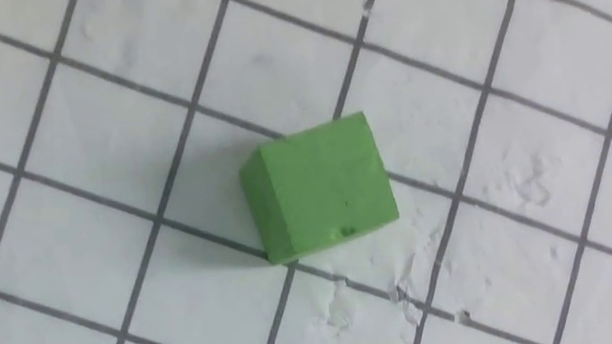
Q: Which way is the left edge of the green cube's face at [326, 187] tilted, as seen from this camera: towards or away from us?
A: towards
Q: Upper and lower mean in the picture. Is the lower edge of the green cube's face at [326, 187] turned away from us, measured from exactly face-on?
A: no
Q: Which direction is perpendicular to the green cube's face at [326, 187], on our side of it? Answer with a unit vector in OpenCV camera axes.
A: [0.25, -0.23, -0.94]
